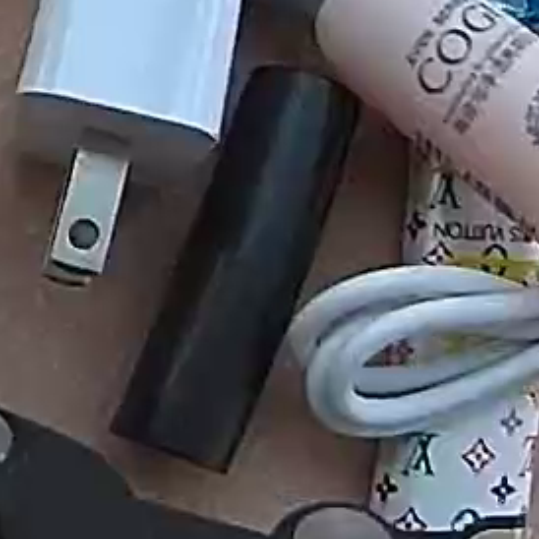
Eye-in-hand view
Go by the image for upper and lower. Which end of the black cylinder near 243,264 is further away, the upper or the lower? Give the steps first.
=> Ends: lower 169,457; upper 307,68
Axis, upper to lower (right, down, forward): x=-0.31, y=0.93, z=-0.18
Result: Upper
